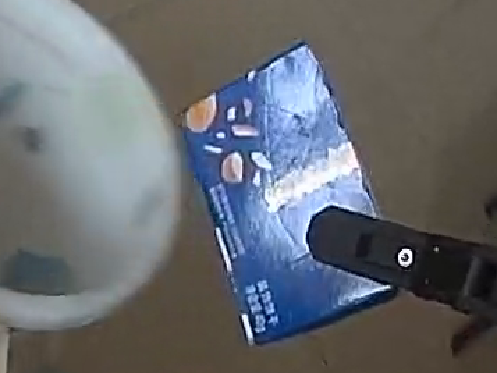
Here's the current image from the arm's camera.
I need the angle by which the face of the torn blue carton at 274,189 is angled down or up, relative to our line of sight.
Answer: up by 7°
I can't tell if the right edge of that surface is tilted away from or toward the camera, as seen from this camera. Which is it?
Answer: toward the camera
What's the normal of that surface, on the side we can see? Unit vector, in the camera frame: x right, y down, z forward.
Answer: [-0.22, -0.13, -0.97]
